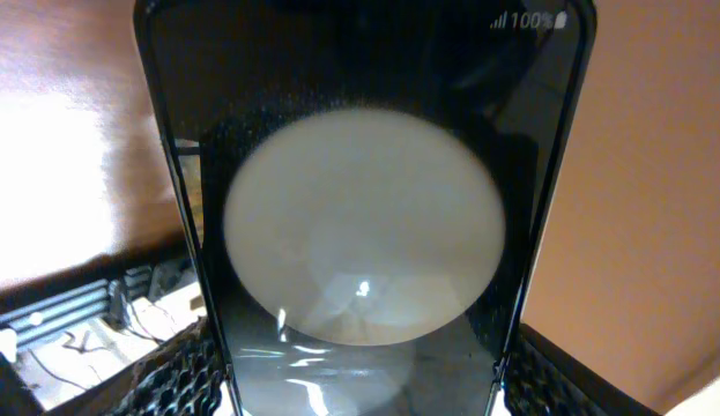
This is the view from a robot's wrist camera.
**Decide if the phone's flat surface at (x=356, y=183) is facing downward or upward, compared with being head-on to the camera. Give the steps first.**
Normal (right, down, forward): [-0.05, 0.43, -0.90]
Result: downward

